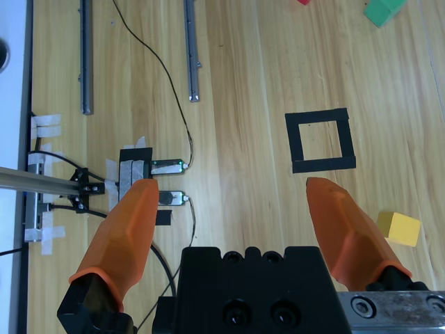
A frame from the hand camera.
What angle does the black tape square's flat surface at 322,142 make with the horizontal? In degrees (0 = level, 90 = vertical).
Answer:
0°
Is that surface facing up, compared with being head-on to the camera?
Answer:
Yes
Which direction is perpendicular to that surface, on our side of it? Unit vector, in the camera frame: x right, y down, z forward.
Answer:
(-0.06, -0.17, -0.98)
